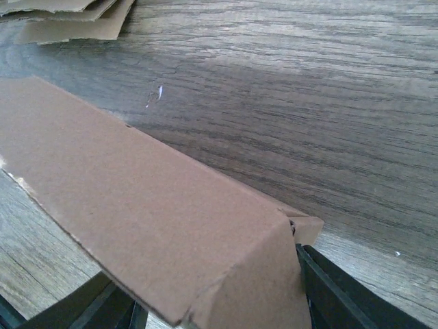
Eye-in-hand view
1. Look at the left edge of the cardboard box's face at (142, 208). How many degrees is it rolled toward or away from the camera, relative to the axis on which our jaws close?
6 degrees toward
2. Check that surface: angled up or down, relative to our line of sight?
up
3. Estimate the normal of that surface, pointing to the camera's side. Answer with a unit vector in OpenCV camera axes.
[0.11, -0.84, -0.54]
